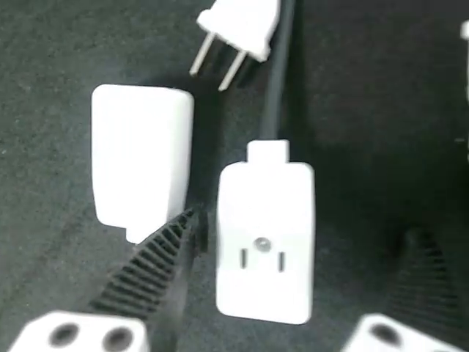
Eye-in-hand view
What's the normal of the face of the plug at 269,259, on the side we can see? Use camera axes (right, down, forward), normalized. x=-0.19, y=0.12, z=-0.98
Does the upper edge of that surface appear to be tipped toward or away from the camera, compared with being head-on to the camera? toward the camera
